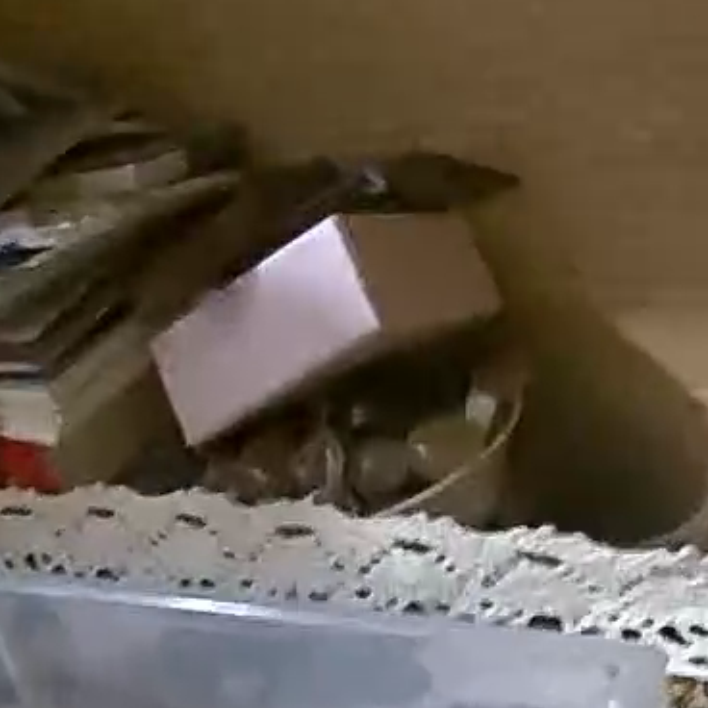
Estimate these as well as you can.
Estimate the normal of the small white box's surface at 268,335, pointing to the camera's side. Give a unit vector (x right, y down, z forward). [-0.49, 0.20, -0.85]
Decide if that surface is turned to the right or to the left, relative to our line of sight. left
